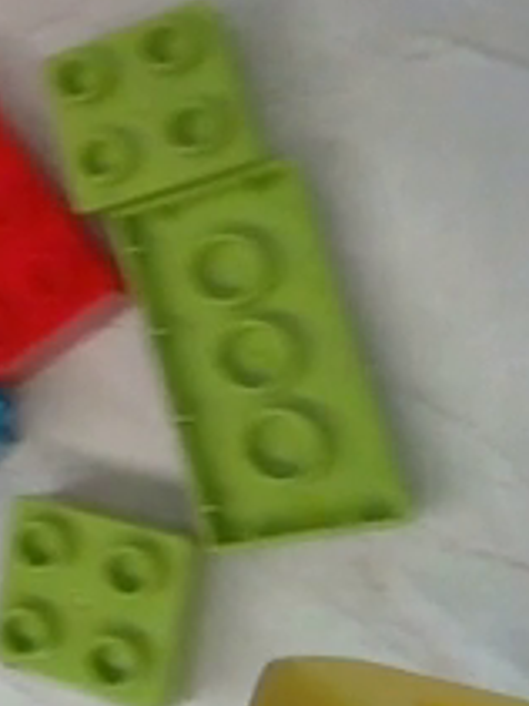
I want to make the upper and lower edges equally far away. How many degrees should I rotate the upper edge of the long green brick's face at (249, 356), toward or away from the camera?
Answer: Turn it 2 degrees toward the camera.
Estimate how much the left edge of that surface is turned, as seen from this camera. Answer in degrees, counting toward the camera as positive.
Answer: -12
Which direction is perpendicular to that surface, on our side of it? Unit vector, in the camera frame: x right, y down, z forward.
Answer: [-0.19, -0.04, -0.98]
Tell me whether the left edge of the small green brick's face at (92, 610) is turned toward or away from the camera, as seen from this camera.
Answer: Away from the camera.
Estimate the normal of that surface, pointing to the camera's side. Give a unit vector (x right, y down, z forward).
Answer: [-0.20, -0.08, -0.98]
